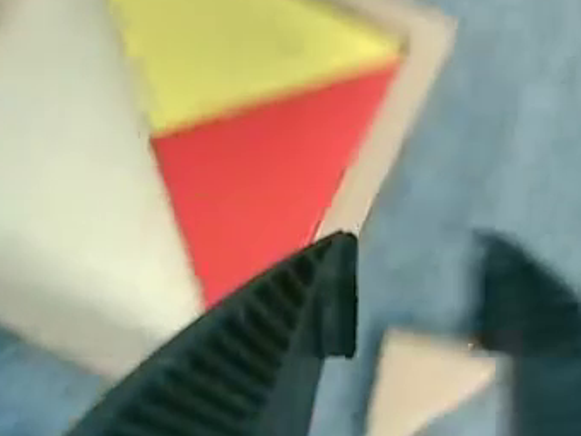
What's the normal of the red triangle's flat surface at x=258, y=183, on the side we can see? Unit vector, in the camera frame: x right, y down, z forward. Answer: (-0.10, 0.02, -0.99)
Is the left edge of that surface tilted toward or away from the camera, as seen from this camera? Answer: Away
